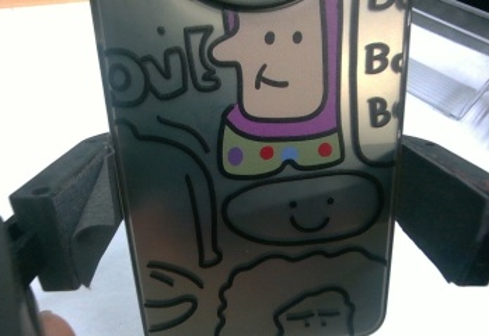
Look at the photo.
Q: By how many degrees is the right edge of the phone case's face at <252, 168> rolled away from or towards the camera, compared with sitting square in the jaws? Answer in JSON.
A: {"direction": "away", "degrees": 5}
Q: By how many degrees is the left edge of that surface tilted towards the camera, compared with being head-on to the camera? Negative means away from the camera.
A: 7
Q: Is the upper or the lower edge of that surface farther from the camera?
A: the lower edge
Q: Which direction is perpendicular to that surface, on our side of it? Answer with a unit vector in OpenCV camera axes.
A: (0.10, 0.24, -0.97)
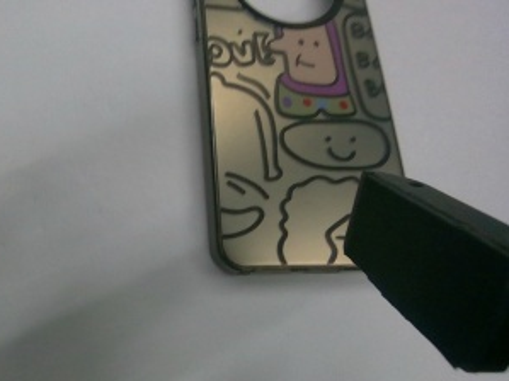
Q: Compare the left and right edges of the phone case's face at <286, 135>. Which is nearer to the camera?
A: the left edge
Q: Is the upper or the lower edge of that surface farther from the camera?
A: the upper edge
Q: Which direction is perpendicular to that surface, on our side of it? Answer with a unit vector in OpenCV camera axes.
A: (0.38, -0.31, -0.87)
